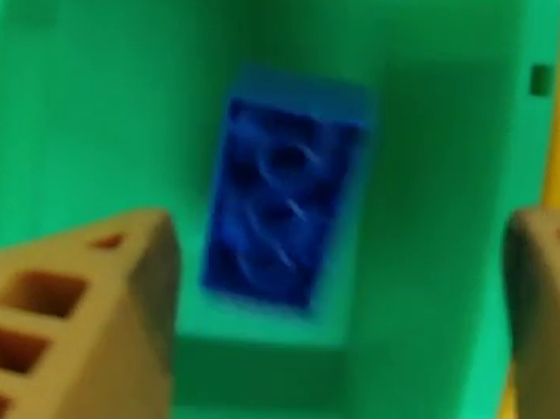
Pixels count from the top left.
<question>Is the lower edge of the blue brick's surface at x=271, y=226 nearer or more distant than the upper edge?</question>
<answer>More distant</answer>
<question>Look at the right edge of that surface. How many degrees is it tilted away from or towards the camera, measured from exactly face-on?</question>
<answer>Away by 6 degrees</answer>
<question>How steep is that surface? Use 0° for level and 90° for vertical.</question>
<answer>6 degrees</answer>
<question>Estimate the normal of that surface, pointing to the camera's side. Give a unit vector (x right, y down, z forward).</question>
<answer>[0.12, 0.26, -0.96]</answer>
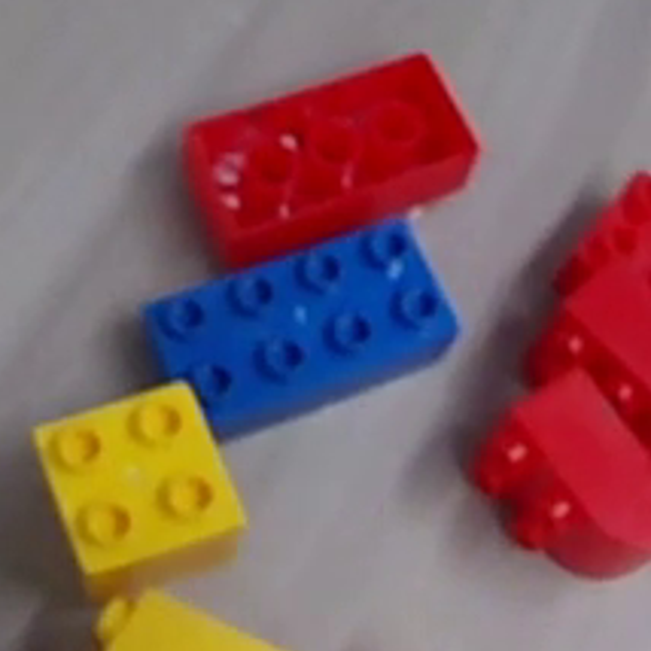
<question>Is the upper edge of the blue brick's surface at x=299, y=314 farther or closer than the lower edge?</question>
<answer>Farther</answer>
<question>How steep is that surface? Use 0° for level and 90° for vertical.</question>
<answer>3 degrees</answer>
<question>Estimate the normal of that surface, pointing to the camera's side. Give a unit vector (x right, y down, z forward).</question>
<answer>[0.13, -0.34, -0.93]</answer>
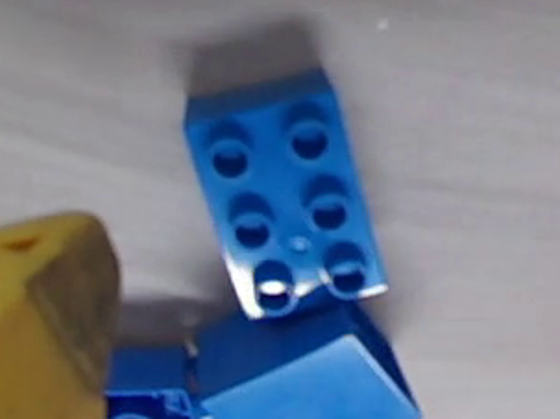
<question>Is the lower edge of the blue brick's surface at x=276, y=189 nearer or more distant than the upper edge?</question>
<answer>More distant</answer>
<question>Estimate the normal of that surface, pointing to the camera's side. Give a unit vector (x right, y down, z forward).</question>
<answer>[0.05, 0.36, -0.93]</answer>
